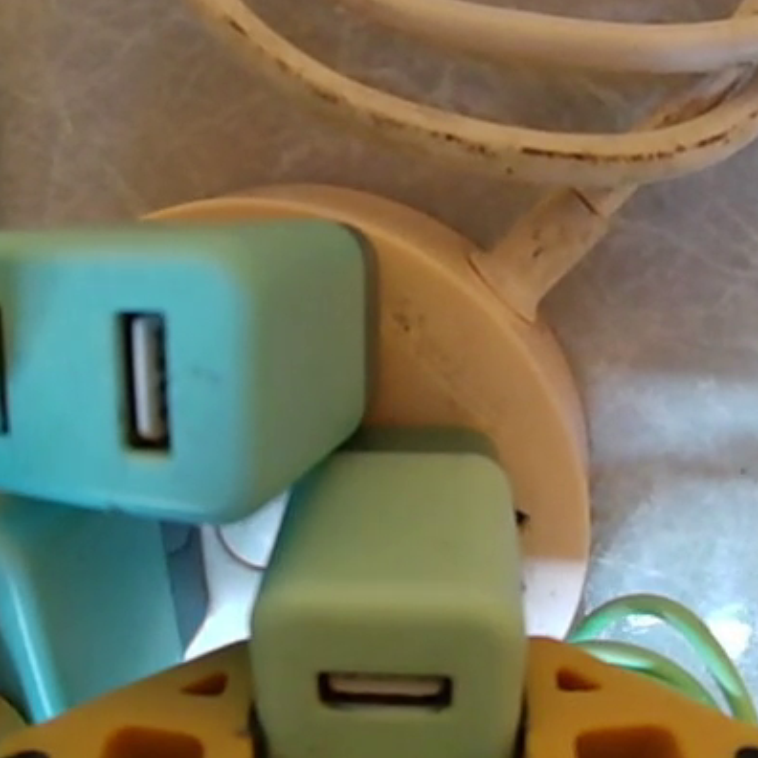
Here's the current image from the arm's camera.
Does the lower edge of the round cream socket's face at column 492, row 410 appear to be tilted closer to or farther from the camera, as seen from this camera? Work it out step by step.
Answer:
Normal (right, down, forward): x=-0.11, y=0.31, z=-0.94
Result: farther from the camera
